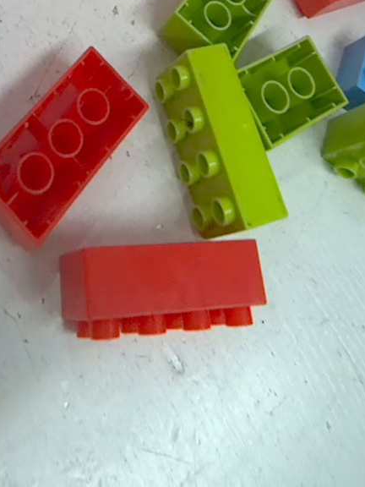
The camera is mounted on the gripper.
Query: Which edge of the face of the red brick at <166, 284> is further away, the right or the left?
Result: right
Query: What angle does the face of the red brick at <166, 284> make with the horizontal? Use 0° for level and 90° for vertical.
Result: 2 deg
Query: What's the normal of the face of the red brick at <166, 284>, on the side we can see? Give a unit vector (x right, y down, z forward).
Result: (0.43, -0.13, -0.89)
